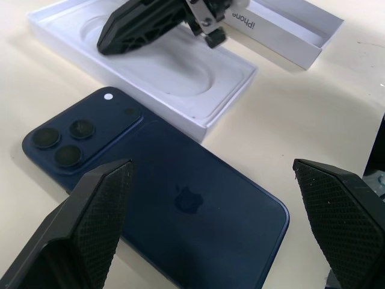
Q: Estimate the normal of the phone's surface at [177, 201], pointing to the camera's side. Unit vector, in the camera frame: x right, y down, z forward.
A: x=0.20, y=-0.55, z=-0.82
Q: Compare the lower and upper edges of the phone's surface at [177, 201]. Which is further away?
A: upper
